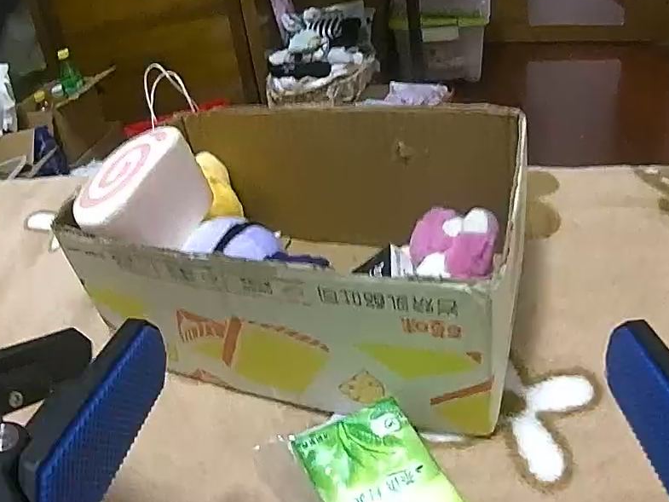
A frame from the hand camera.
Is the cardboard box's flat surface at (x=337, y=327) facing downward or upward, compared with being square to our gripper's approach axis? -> Down
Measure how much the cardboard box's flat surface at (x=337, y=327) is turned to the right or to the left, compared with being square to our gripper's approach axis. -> 16° left
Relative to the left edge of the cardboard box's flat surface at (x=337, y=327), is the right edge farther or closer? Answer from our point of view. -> Closer
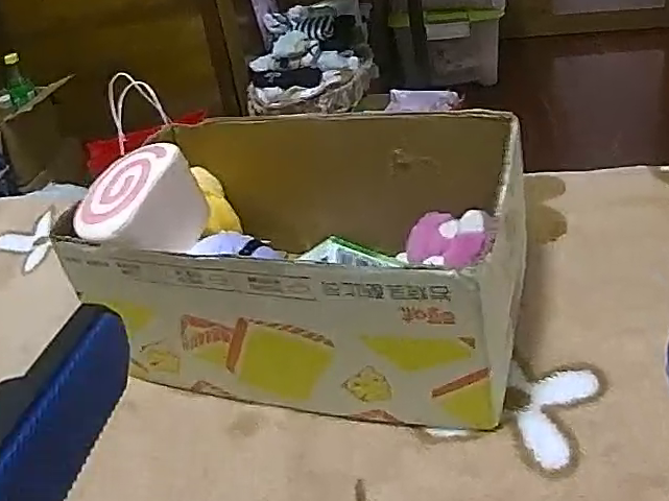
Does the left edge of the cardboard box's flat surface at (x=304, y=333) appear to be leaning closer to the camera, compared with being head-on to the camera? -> No
